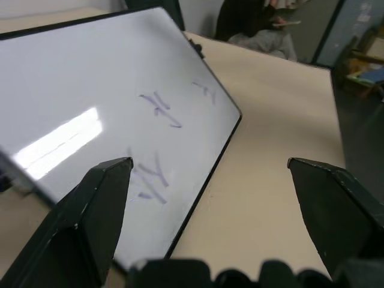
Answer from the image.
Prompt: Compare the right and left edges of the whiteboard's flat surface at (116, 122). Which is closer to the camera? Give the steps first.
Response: Normal (right, down, forward): (0.69, -0.37, -0.63)
Result: left

